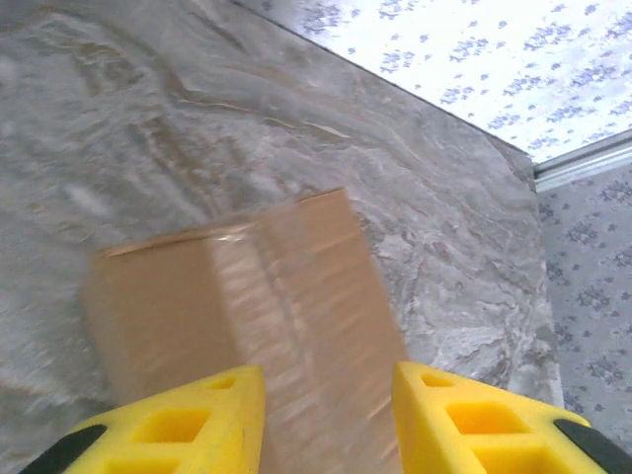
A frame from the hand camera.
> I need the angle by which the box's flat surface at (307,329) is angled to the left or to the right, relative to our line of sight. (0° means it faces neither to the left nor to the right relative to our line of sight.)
32° right.
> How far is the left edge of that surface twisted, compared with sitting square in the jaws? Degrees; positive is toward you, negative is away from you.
35
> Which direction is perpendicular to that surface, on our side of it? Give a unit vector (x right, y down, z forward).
[0.55, -0.22, -0.81]
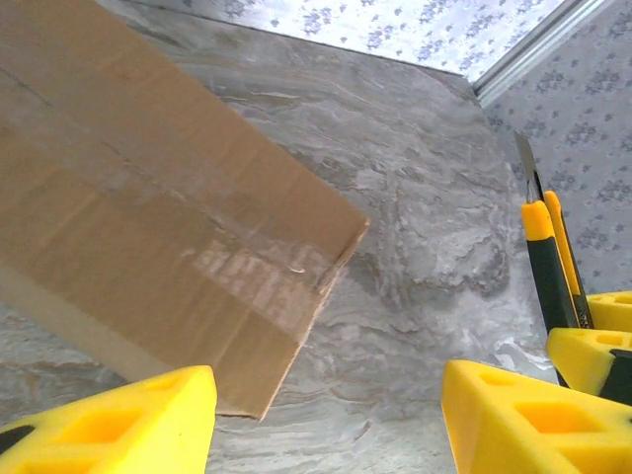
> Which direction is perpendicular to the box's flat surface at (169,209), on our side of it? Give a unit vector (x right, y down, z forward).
[0.43, -0.37, -0.82]
